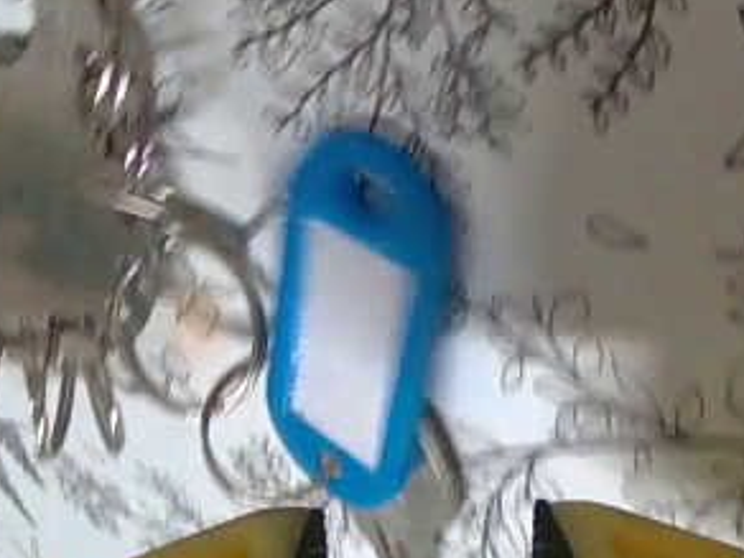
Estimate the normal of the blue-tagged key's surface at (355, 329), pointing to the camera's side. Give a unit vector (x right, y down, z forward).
(-0.59, 0.40, -0.70)

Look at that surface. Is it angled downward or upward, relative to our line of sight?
down

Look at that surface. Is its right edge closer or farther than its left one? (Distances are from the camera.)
closer

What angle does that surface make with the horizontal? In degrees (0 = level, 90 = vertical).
6 degrees

